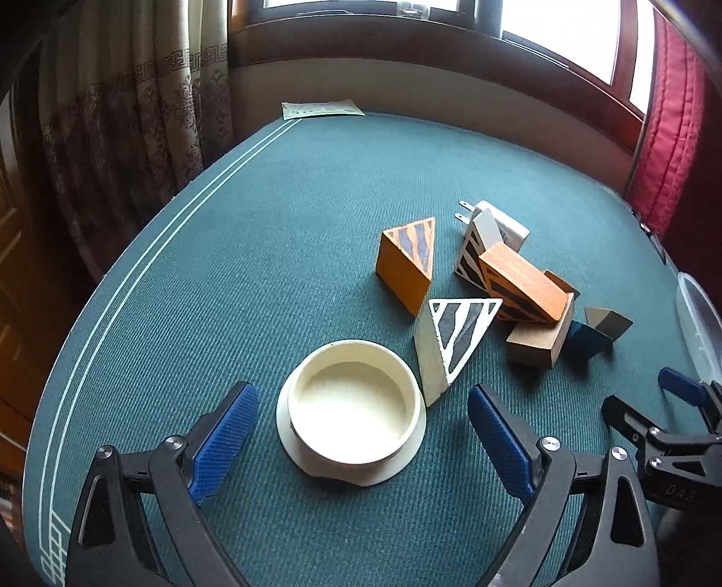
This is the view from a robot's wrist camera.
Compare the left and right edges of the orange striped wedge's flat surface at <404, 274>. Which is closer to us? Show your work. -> Normal (right, down, forward): x=-0.84, y=0.33, z=-0.43
Result: right
